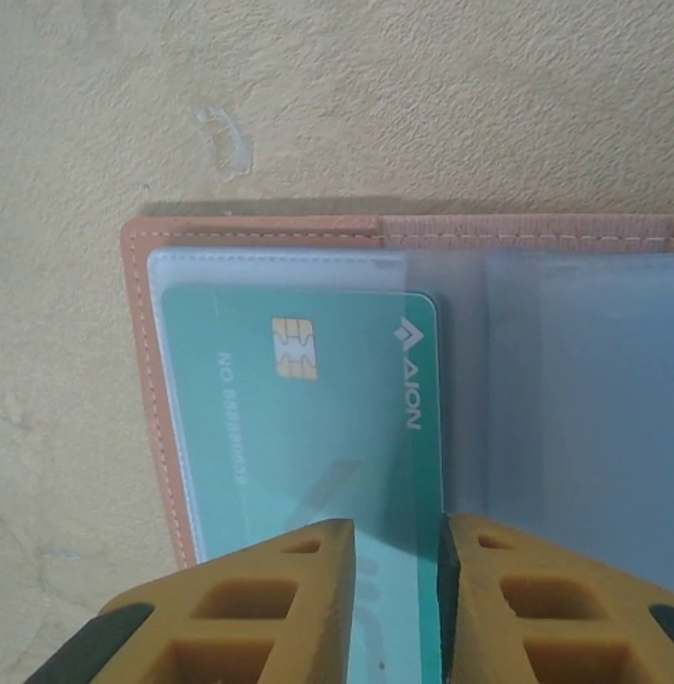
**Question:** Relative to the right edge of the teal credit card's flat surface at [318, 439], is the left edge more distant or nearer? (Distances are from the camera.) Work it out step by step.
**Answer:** Normal (right, down, forward): (-0.45, 0.29, -0.84)
Result: more distant

